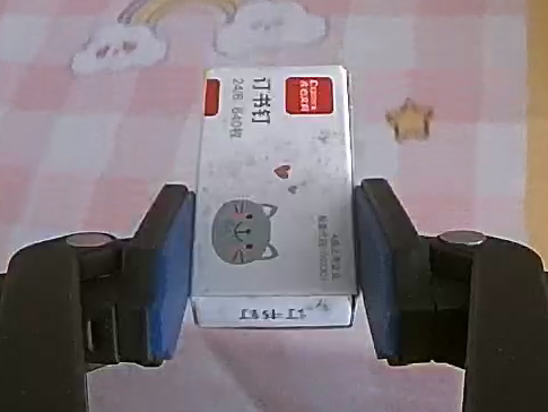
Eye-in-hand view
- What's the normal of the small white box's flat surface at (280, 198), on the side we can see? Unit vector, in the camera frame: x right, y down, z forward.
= [-0.05, -0.52, -0.86]
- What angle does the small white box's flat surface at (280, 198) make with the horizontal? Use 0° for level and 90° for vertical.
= 8°.
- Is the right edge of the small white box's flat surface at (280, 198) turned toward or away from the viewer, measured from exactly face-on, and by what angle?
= 3° toward the viewer.
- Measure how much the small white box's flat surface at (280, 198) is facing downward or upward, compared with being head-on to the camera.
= 32° upward.
